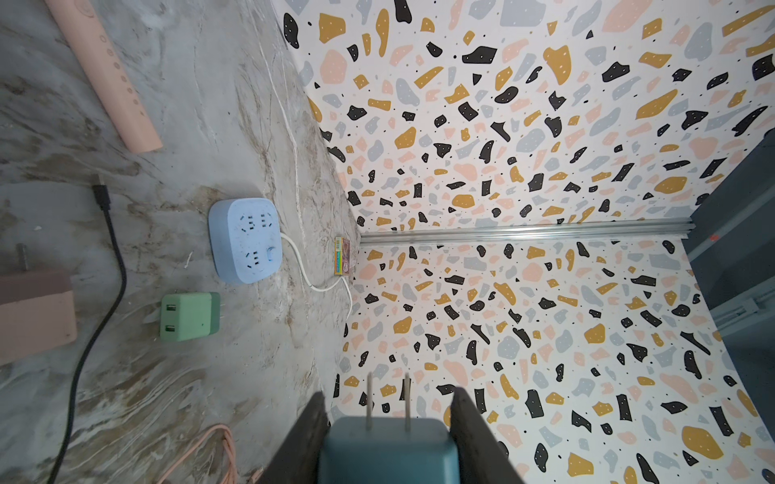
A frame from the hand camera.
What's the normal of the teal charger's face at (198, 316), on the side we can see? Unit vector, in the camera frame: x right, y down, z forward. (0.96, -0.06, -0.27)
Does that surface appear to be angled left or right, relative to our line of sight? Right
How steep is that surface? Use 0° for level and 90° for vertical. 5°
